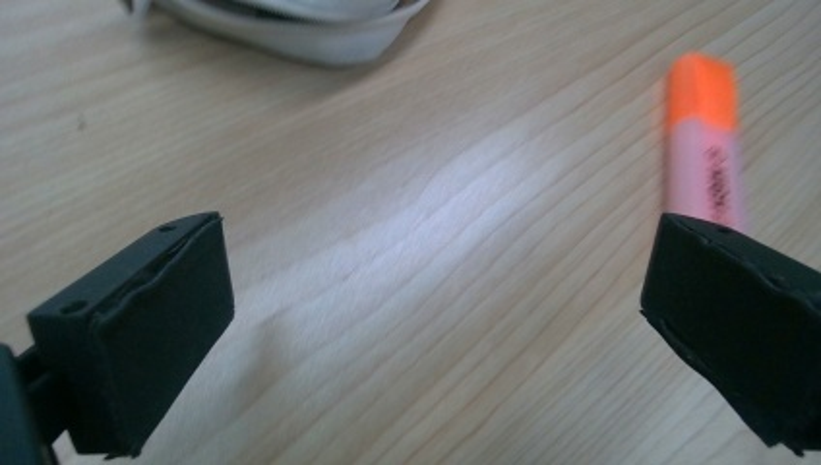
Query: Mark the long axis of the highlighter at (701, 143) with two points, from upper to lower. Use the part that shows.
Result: (699, 51) and (703, 231)
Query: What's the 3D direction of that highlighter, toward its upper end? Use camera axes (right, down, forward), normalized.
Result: x=0.29, y=-0.86, z=0.43
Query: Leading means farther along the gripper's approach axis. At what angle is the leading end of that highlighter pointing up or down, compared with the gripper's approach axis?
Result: Up by 46 degrees
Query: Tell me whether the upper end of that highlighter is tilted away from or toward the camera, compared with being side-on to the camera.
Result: Away
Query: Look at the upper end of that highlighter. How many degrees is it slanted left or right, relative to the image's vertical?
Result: Left by 1 degree
